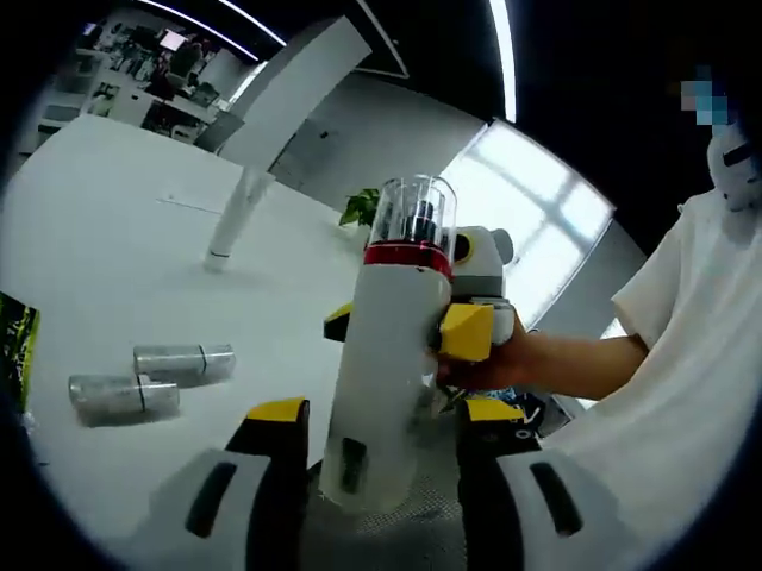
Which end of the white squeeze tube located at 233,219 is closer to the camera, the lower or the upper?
Upper.
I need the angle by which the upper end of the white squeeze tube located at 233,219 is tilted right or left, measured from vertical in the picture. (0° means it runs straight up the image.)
26 deg right.
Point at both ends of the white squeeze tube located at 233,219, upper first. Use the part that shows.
261,168 and 211,272
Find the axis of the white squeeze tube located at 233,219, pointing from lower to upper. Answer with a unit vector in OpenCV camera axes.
[0.60, -0.76, -0.26]
